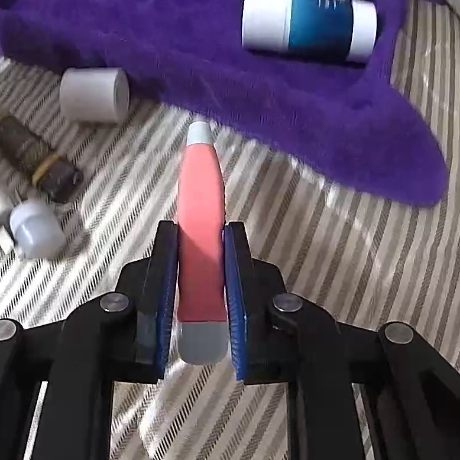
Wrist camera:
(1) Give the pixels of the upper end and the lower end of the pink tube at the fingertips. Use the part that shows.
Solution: (199, 120) and (202, 365)
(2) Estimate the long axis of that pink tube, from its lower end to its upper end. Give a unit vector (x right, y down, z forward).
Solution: (-0.04, -0.96, 0.26)
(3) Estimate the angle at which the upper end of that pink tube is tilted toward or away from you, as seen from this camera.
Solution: Away by 15°.
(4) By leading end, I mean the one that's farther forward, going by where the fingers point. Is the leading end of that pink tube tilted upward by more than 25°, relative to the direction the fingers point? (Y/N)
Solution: Y
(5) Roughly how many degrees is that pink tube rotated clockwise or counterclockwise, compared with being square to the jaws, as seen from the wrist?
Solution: CCW by 1°.
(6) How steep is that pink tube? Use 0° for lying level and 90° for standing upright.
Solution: 2°.
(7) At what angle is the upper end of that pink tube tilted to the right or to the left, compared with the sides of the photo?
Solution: Left by 1°.
